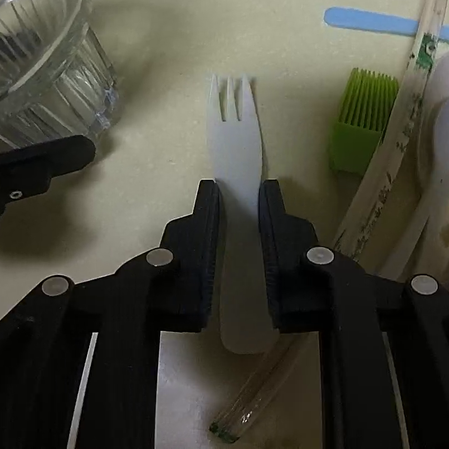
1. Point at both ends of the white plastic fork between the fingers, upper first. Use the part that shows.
<231, 74> and <247, 353>
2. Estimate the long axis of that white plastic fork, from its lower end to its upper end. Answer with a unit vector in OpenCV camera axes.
[-0.04, -0.99, 0.16]
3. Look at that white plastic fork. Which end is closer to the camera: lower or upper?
the lower end
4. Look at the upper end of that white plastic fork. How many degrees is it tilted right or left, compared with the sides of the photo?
left by 3 deg
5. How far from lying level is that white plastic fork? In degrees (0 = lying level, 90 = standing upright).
0 deg
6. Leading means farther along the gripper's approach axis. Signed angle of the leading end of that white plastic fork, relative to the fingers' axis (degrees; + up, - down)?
46
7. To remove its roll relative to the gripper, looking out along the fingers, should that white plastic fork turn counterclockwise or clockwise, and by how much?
turn it clockwise by 4 deg
